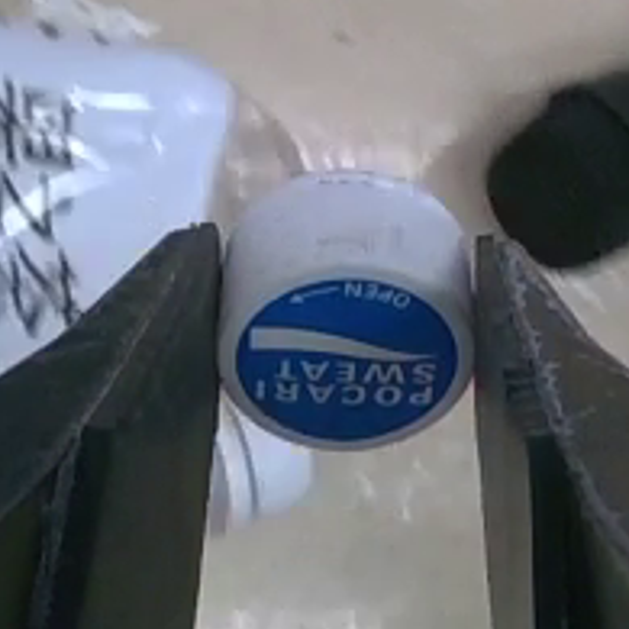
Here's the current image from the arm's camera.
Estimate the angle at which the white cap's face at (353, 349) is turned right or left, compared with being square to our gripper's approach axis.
3 degrees right

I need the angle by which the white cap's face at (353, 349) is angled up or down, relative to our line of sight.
38 degrees down

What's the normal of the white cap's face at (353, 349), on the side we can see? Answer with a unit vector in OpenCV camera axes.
(-0.01, 0.59, -0.80)

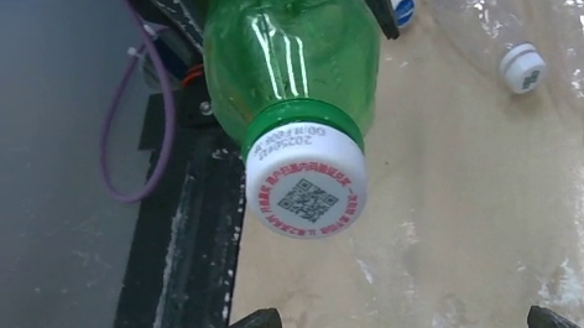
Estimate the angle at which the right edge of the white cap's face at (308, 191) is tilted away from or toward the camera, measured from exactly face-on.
4 degrees away

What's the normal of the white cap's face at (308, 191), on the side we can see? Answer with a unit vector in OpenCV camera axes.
(0.03, 0.60, -0.80)

